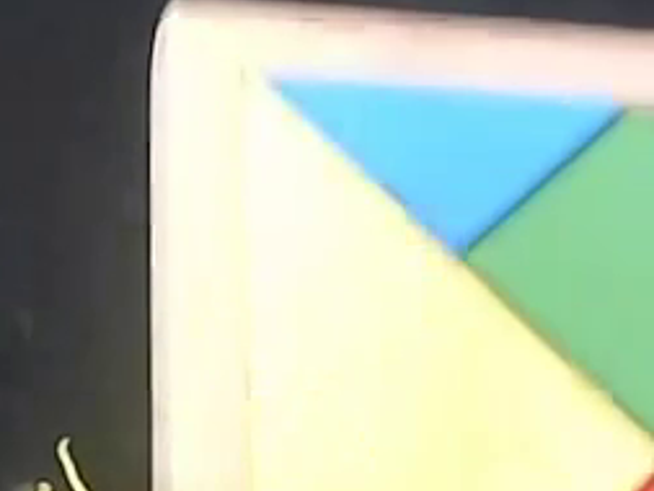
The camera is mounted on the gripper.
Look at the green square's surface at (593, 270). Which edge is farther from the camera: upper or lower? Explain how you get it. Normal (right, down, forward): (0.36, -0.29, -0.89)
Result: The upper edge
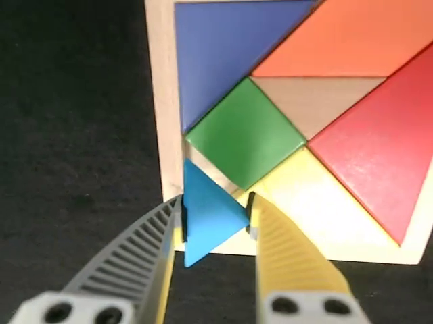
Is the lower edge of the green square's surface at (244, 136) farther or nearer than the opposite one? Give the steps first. Normal (right, down, forward): (-0.11, 0.42, -0.90)
Result: Farther
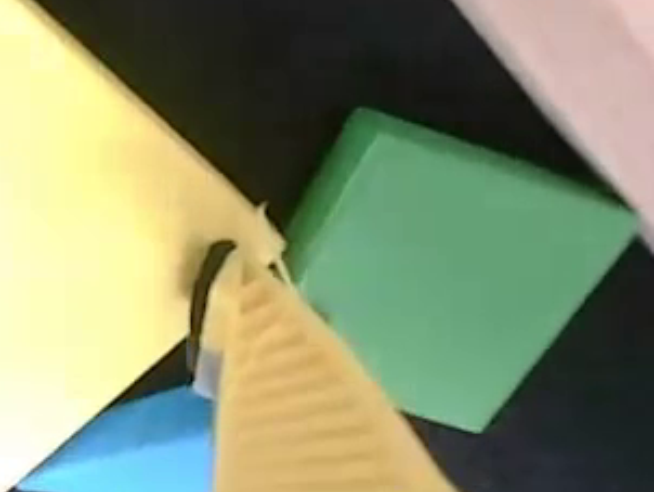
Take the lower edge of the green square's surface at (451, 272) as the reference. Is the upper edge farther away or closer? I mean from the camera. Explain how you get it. Normal (right, down, forward): (0.33, 0.54, -0.77)
Result: Closer
